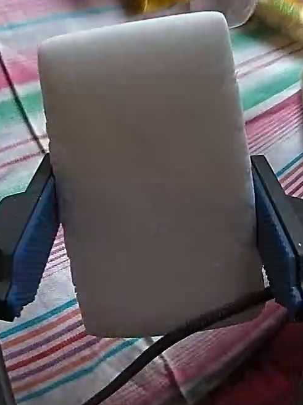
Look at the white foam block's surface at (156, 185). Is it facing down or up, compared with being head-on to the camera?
Down
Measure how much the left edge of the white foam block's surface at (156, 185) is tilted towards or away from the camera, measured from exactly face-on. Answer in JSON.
{"direction": "away", "degrees": 4}
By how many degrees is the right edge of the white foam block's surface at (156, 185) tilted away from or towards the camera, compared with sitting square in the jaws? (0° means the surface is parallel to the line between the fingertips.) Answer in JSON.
{"direction": "towards", "degrees": 5}
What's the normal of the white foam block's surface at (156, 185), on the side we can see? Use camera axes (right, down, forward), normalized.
(-0.08, 0.22, -0.97)
